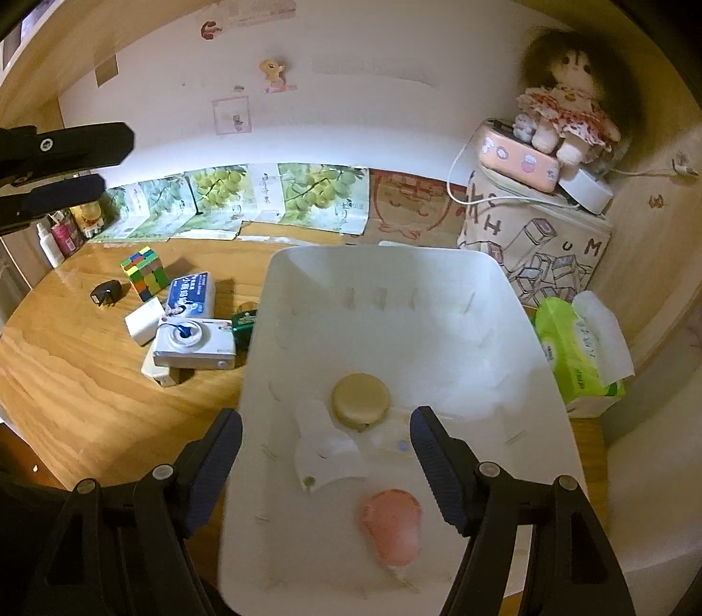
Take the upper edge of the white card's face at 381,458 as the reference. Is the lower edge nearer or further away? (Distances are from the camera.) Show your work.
Normal (right, down, forward): (0.04, -0.69, -0.72)
Result: Nearer

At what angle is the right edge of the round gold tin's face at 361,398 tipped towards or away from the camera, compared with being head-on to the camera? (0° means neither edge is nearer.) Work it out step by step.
Normal (right, down, forward): (-0.01, -0.71, -0.71)
Result: Away from the camera by 2 degrees

